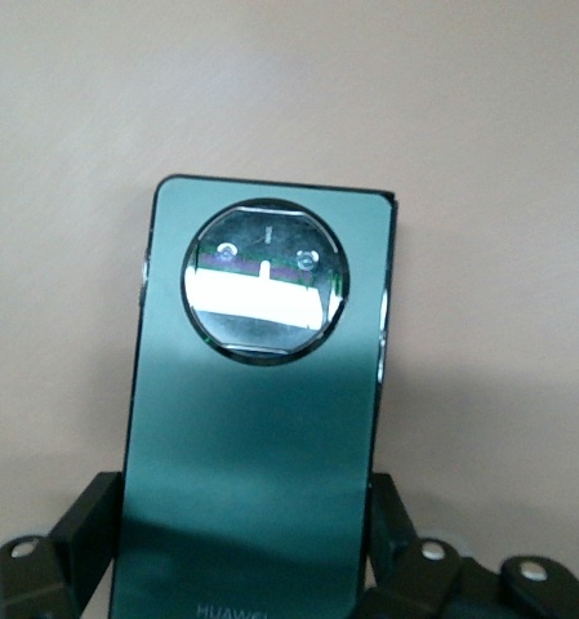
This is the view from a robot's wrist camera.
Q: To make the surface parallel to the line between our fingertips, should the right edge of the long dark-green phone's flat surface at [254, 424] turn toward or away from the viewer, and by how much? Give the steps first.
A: Normal (right, down, forward): [-0.02, -0.01, -1.00]
Line between the fingertips: [1.00, -0.01, 0.03]
Result: Turn it away from the viewer by 3 degrees.
